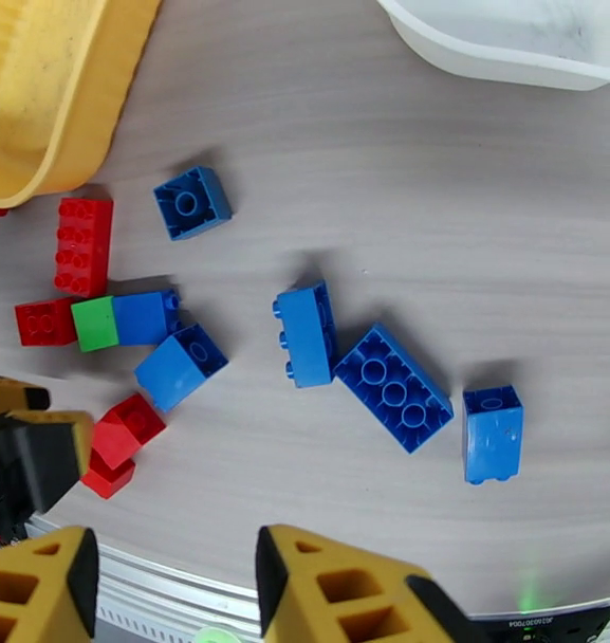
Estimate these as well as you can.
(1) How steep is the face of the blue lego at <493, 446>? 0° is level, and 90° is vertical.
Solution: 2°
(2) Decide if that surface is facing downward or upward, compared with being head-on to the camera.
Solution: downward
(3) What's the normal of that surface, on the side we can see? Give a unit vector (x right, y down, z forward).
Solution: [-0.22, 0.19, -0.96]
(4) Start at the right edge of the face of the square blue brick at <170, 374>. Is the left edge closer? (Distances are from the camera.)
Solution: no
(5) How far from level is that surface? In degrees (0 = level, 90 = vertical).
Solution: 3°
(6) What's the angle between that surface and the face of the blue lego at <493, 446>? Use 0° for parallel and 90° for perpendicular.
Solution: 3°
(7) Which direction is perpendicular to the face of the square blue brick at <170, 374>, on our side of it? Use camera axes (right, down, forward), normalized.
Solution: [-0.26, 0.16, -0.95]
